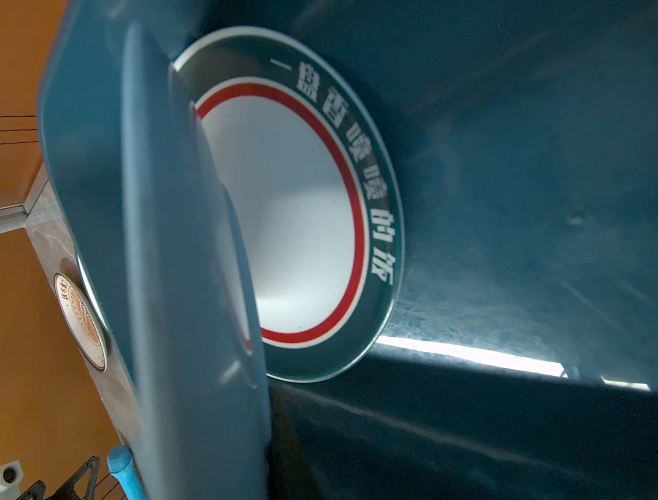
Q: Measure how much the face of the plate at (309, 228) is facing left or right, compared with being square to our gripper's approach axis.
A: 42 deg left.
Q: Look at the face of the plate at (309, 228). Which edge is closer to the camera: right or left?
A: Right.
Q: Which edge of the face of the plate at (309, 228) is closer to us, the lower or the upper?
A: Upper.
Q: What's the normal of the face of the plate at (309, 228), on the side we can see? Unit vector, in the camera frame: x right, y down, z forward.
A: [-0.46, 0.32, -0.83]
